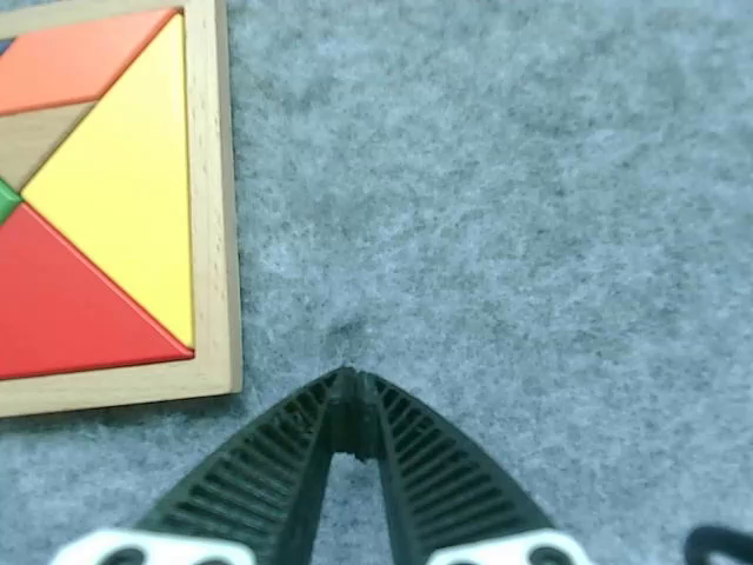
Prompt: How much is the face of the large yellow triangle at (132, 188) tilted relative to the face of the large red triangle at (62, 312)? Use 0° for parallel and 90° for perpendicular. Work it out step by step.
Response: Normal (right, down, forward): x=-0.13, y=-0.17, z=-0.98
Other normal: x=-0.15, y=-0.16, z=-0.98
Result: 1 degree

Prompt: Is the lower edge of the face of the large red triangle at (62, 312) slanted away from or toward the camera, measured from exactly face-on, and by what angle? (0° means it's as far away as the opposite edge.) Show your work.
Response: Normal (right, down, forward): x=-0.15, y=-0.16, z=-0.98
Result: 8 degrees toward the camera

